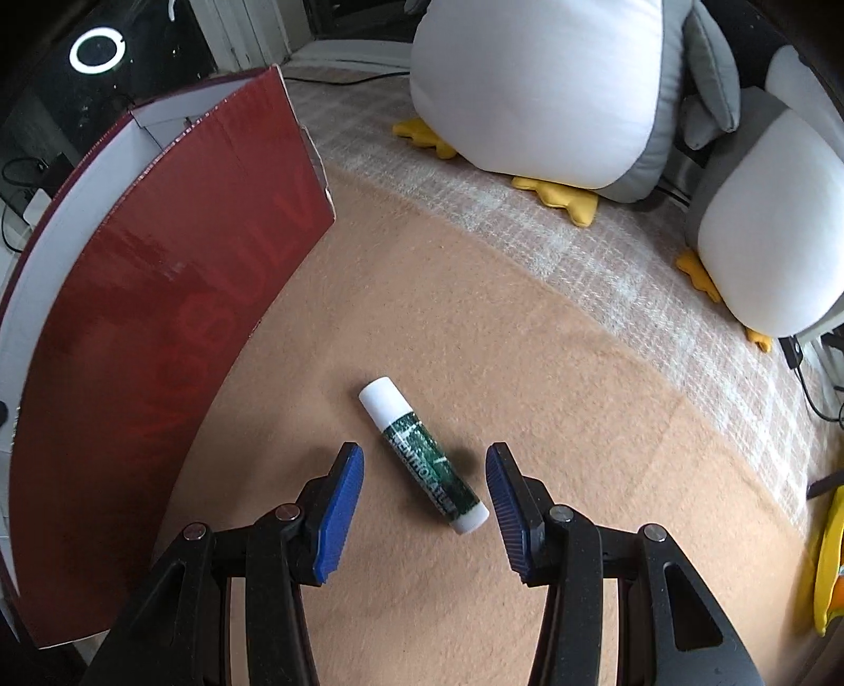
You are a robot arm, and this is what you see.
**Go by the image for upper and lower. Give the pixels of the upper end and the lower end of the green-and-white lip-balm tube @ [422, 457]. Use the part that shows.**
[369, 382] and [476, 529]

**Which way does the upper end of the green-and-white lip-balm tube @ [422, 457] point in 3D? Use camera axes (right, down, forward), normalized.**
[-0.58, -0.77, 0.27]

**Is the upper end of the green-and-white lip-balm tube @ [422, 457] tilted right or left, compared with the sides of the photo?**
left

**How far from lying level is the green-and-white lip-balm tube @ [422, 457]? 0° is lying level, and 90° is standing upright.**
2 degrees

